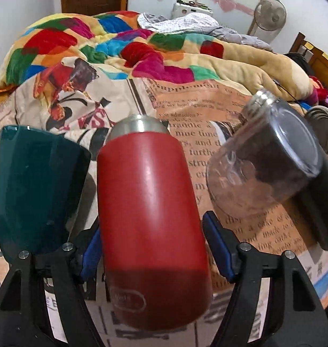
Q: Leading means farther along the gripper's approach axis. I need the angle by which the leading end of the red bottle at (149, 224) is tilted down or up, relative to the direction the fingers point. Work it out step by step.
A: Ends: upper (133, 116); lower (171, 328)
Axis, lower to upper (right, down, forward): x=-0.19, y=-0.92, z=0.34
Fingers: x=-0.05, y=-0.27, z=0.96
Result: 53 degrees up
